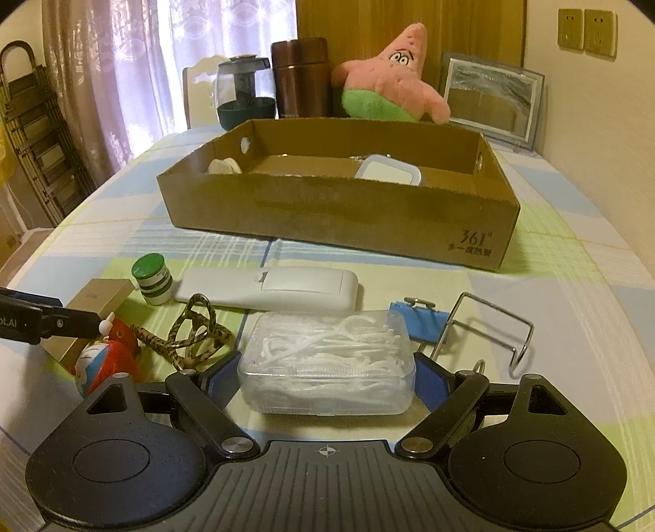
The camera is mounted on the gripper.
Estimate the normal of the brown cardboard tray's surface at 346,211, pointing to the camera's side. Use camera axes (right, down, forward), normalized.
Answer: [-0.28, 0.64, -0.72]
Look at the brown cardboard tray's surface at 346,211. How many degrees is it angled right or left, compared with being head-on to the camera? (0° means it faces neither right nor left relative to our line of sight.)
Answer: 15° left.
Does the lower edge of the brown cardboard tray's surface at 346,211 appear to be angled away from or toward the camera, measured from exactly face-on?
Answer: Away.
